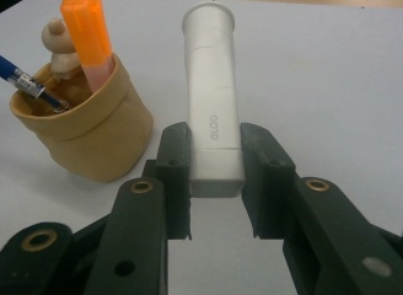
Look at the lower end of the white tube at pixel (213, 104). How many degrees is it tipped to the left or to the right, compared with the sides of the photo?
right by 3 degrees
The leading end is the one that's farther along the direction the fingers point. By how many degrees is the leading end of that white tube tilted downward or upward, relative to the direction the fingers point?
up by 44 degrees
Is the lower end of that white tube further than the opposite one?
no
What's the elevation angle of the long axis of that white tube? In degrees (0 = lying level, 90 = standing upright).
11 degrees
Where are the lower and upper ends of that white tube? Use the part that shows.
(218, 197) and (207, 1)
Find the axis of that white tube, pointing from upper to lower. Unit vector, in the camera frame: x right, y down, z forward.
(0.02, 0.88, -0.47)
